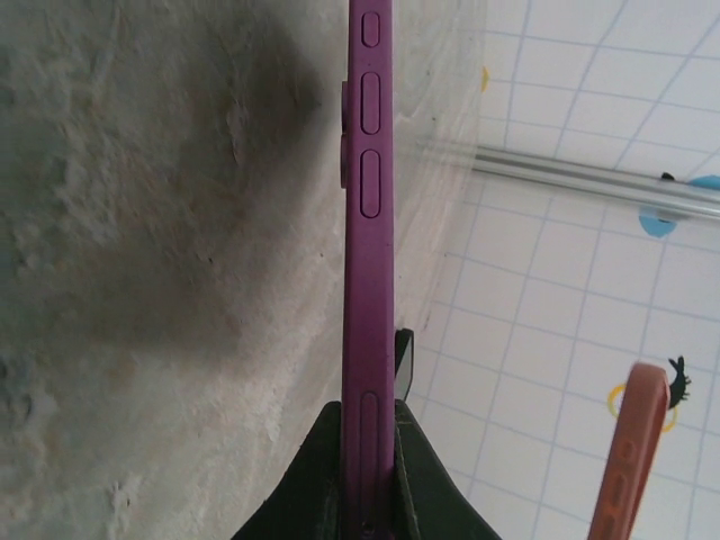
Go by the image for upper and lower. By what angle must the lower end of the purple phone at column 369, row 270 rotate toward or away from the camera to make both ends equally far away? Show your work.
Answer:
Ends: lower column 370, row 539; upper column 368, row 0
Axis, upper to lower (right, down, forward): [0.00, 0.98, -0.18]
Result: turn it away from the camera by 14 degrees
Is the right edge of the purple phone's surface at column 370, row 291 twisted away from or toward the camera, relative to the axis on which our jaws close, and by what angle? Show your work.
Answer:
Normal (right, down, forward): [0.13, -0.18, -0.98]
Line between the fingertips: [1.00, -0.01, -0.01]
Result: away from the camera by 8 degrees
